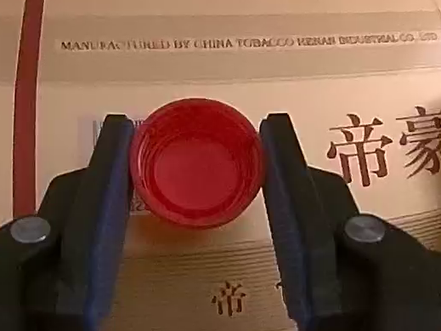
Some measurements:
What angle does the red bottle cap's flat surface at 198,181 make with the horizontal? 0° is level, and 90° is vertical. 8 degrees
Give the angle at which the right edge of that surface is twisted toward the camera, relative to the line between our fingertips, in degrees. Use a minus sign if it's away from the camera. 0
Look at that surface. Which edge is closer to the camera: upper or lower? the lower edge
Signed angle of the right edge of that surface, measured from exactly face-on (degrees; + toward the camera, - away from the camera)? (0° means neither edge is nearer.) -1
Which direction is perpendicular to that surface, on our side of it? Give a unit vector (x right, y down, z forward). x=0.05, y=-0.21, z=-0.98
